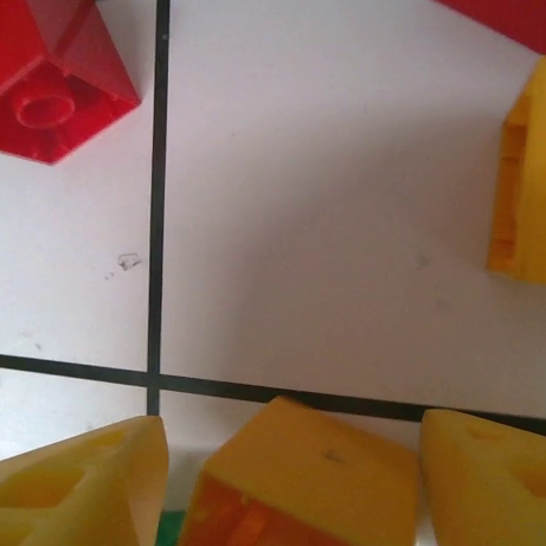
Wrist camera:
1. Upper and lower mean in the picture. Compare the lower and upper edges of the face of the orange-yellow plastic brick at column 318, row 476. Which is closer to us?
the lower edge
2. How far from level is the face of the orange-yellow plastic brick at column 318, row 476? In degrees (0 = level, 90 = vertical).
89°
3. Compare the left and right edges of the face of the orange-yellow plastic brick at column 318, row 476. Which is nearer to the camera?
the left edge
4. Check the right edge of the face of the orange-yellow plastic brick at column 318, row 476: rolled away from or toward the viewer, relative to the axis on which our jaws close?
away from the viewer
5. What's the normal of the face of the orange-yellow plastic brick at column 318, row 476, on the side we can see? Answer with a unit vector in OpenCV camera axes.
(0.24, -0.96, -0.13)
